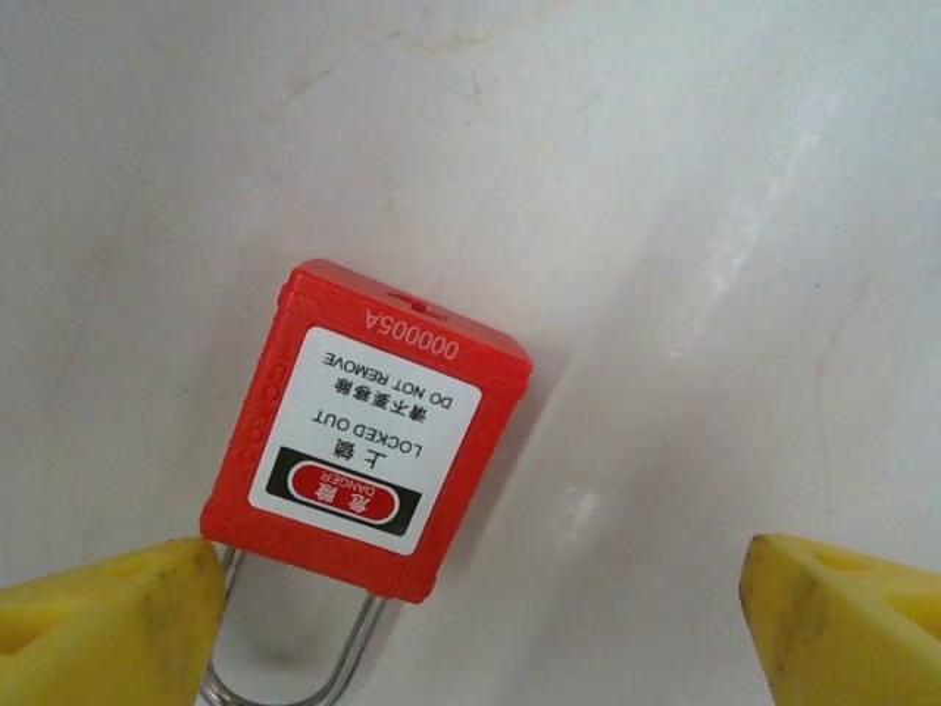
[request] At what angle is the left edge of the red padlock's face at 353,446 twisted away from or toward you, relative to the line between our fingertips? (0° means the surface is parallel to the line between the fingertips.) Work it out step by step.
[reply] Normal (right, down, forward): x=0.10, y=0.24, z=-0.97
Line between the fingertips: x=1.00, y=-0.02, z=-0.02
Result: Toward me by 7 deg.
